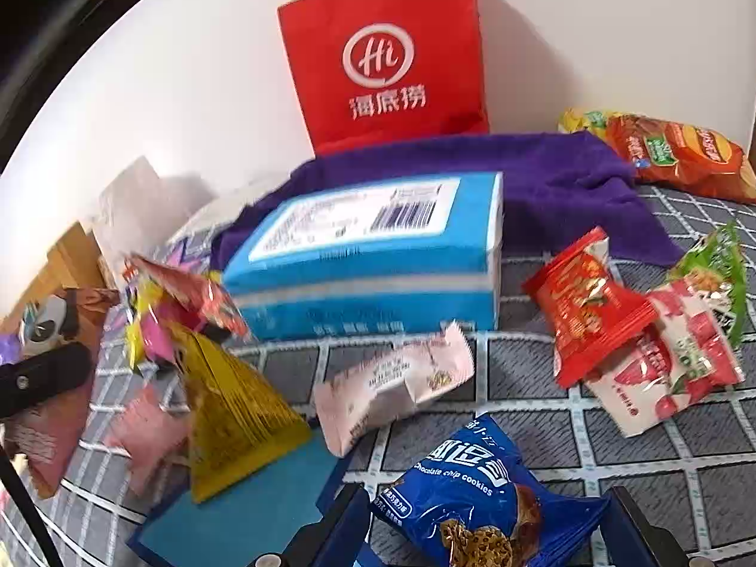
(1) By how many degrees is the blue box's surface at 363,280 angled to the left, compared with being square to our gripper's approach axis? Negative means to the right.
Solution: 5
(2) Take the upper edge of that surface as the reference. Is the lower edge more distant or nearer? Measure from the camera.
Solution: more distant
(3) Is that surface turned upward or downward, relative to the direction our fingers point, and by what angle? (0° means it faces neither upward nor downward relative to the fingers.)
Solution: 36 deg down
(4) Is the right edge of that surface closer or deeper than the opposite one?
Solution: closer
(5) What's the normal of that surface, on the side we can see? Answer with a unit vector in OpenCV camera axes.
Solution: (-0.28, 0.56, -0.78)
